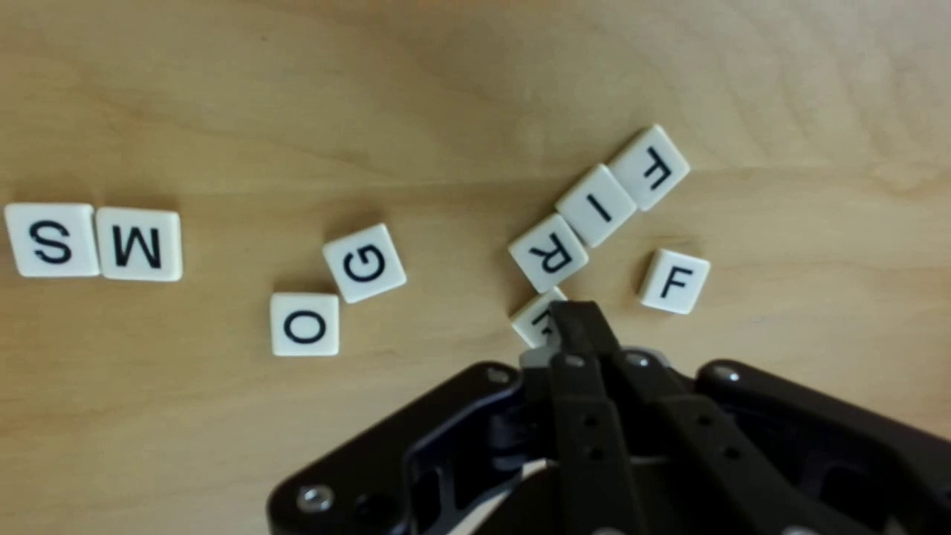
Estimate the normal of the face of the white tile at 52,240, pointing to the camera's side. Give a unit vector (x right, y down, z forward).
[0.17, 0.31, -0.93]
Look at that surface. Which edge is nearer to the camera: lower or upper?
the upper edge
